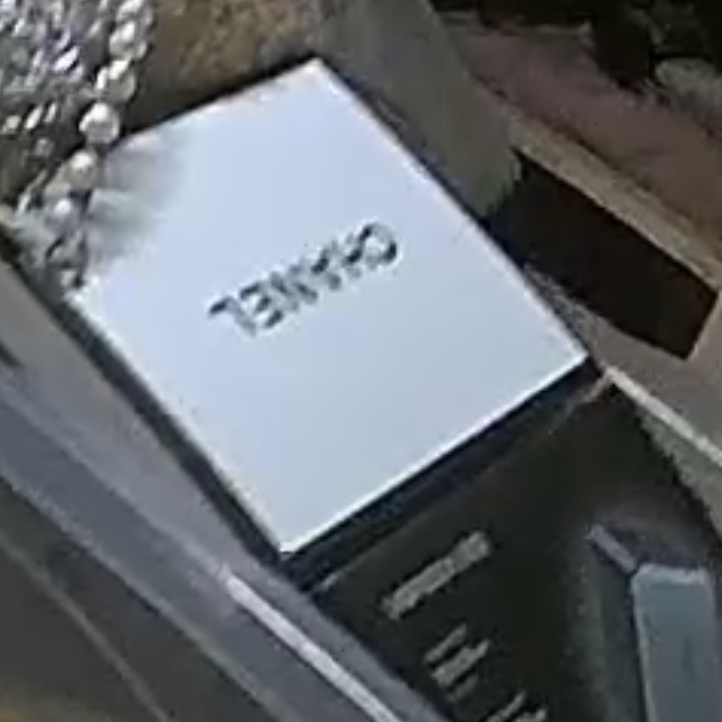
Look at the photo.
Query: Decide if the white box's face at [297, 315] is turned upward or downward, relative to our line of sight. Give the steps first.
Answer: Normal (right, down, forward): x=0.43, y=-0.59, z=-0.68
Result: Up
